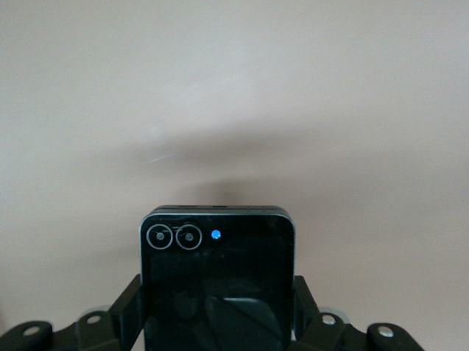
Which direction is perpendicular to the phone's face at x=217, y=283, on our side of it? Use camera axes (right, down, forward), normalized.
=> [-0.02, 0.09, -1.00]
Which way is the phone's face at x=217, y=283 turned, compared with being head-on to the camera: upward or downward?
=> down
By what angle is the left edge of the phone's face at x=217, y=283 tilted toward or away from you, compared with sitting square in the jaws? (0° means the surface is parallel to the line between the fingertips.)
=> 0°
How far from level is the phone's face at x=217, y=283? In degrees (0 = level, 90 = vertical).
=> 7°
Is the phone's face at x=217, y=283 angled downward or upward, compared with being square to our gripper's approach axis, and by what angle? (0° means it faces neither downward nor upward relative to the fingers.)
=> 0°
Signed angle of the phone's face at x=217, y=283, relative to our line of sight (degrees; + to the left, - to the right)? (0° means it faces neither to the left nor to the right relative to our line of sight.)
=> 4
